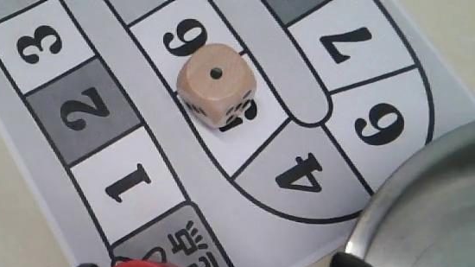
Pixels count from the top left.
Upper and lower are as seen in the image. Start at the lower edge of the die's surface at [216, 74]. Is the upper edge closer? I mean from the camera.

nope

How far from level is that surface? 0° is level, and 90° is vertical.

1 degree

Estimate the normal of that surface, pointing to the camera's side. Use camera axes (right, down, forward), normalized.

[0.02, -0.30, -0.96]

